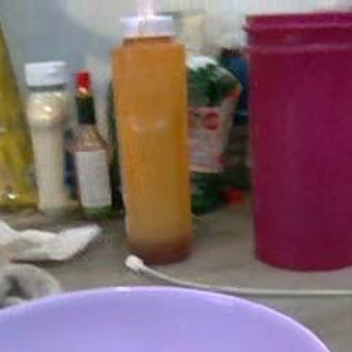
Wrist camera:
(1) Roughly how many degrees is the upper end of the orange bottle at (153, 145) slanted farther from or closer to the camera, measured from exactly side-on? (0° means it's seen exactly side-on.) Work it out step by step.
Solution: Ends: upper (146, 12); lower (160, 263)
Axis, lower to upper (right, down, forward): (-0.05, -0.99, -0.13)
Result: 5° closer to the camera
